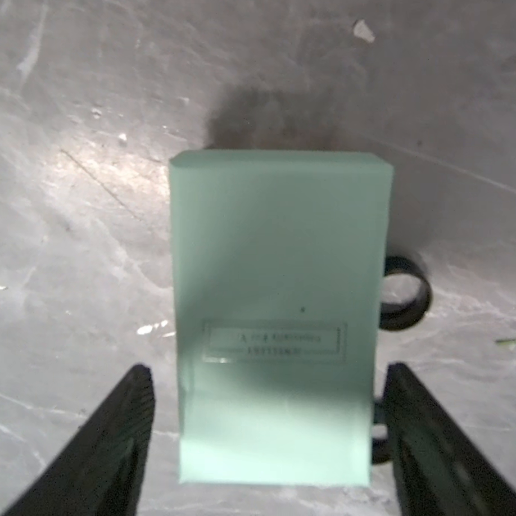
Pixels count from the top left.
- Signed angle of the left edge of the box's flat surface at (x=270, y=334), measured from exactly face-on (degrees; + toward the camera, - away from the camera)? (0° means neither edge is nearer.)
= 1
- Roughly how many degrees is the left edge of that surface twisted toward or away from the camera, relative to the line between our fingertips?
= 0°.
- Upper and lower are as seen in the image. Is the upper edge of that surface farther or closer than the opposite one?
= Closer.
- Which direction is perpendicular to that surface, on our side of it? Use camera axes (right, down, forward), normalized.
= (-0.01, 0.36, -0.93)
